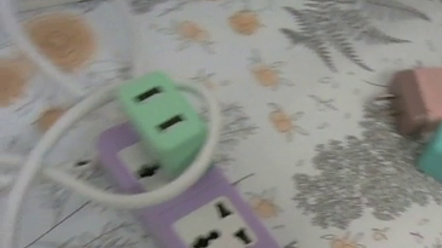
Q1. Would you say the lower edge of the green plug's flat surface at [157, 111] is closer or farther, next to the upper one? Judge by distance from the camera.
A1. Closer

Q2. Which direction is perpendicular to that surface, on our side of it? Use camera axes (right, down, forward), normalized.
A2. x=-0.07, y=-0.49, z=-0.87

